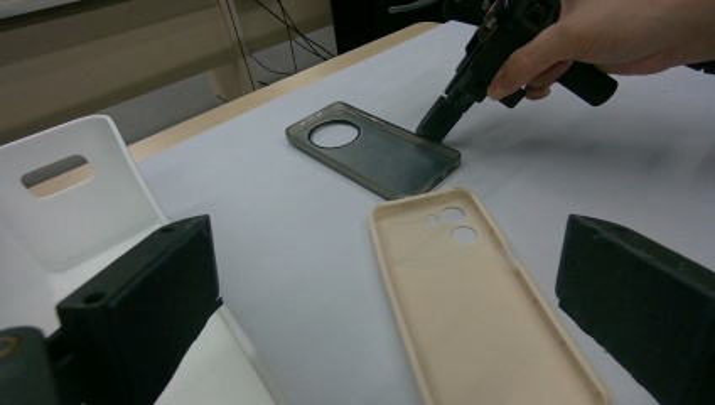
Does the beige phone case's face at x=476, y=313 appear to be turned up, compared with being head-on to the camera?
Yes.
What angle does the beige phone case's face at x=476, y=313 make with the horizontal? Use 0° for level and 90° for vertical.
0°.
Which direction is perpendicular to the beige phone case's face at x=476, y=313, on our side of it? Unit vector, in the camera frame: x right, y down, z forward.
[-0.11, -0.76, -0.65]
